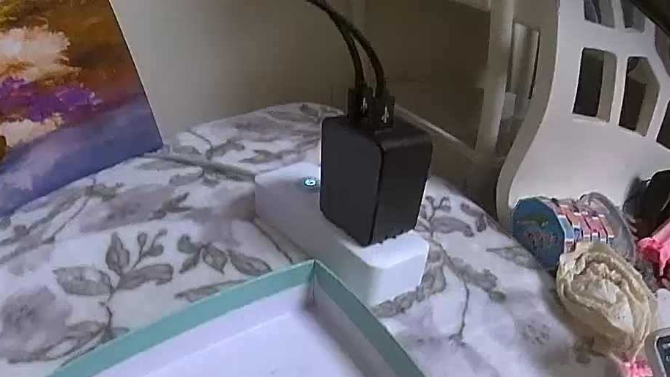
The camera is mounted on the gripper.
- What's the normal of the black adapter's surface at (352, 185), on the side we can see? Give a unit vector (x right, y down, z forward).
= [-0.73, 0.30, -0.61]
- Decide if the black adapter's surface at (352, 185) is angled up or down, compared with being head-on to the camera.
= down
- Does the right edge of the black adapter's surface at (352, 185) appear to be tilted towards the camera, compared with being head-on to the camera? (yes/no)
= yes
